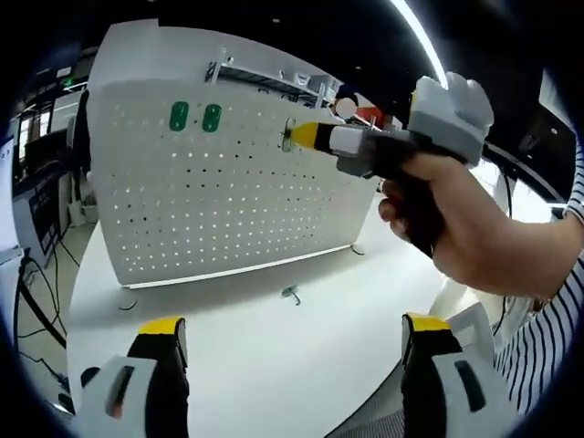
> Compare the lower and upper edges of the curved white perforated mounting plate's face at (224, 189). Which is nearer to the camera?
The upper edge
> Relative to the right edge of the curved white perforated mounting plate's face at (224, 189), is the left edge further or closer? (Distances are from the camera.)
Closer
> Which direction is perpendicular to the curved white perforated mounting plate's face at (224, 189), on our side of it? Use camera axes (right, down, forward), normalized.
x=0.55, y=0.46, z=-0.70
